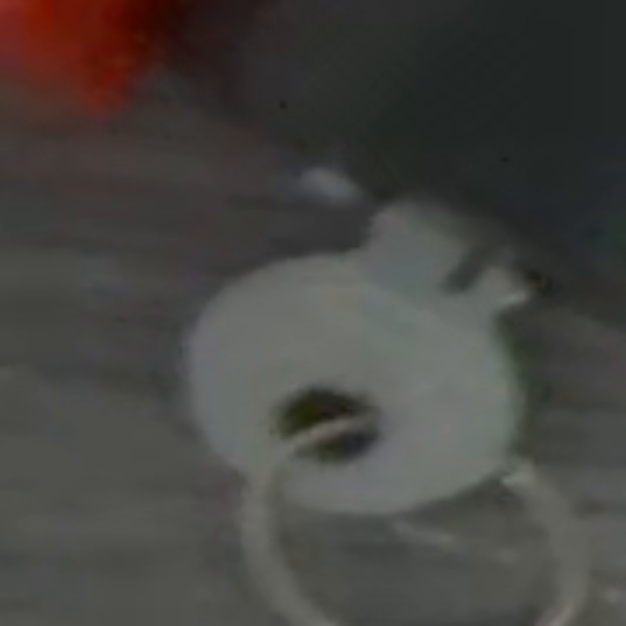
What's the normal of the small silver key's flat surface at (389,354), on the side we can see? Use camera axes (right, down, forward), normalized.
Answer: x=-0.26, y=-0.19, z=-0.95
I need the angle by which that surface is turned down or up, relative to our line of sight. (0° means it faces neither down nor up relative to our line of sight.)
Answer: 11 deg up.
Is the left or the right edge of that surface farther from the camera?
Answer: Left.
